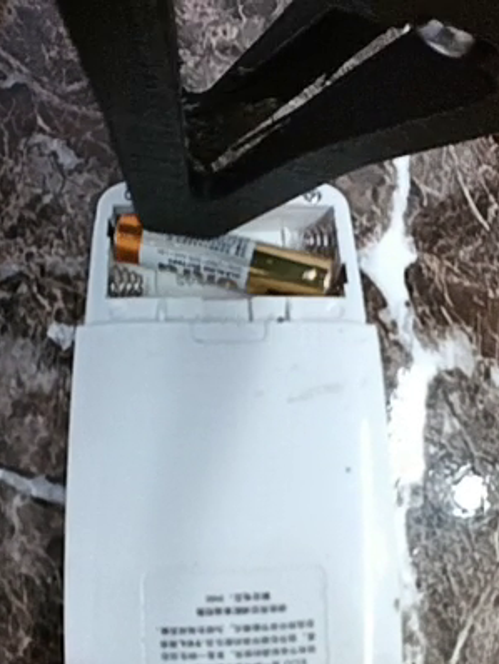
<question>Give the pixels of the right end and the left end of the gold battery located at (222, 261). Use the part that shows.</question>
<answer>(333, 282) and (111, 244)</answer>
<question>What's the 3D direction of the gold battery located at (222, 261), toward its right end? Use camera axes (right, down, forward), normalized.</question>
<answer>x=0.98, y=0.19, z=-0.07</answer>
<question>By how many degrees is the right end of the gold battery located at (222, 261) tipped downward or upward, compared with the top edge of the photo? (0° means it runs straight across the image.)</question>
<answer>Down by 10°.</answer>
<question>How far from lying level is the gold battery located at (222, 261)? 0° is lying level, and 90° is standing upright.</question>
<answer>9°.</answer>
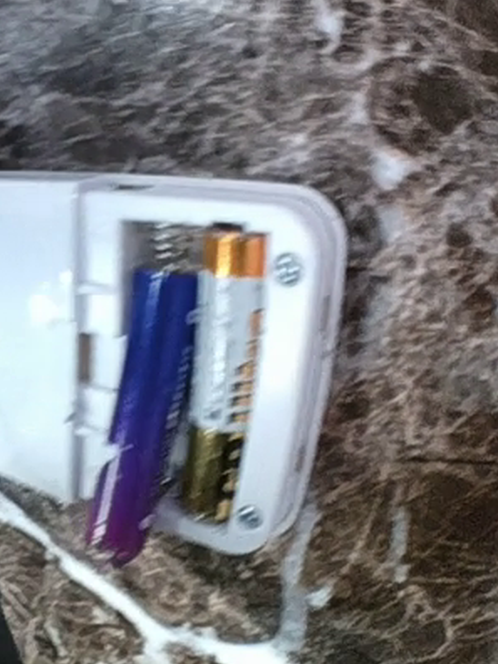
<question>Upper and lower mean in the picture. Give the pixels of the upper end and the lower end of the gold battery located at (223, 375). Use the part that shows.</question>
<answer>(233, 229) and (202, 520)</answer>
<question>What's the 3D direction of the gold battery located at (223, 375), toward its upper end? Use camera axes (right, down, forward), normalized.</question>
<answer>x=0.09, y=-0.95, z=-0.28</answer>
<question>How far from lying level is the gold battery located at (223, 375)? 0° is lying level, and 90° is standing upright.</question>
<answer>1°.</answer>
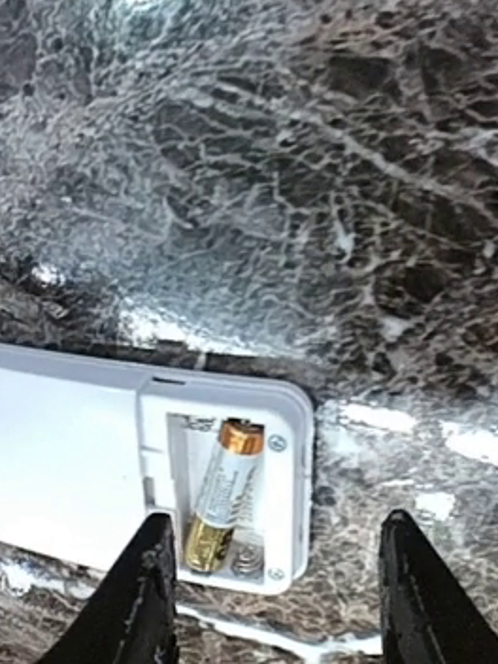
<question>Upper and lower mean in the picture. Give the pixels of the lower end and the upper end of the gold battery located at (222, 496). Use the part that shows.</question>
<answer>(197, 571) and (247, 422)</answer>
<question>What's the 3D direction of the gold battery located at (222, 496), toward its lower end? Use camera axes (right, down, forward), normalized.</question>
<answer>x=-0.27, y=0.88, z=0.39</answer>
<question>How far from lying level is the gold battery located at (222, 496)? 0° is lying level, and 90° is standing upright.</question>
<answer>0°.</answer>
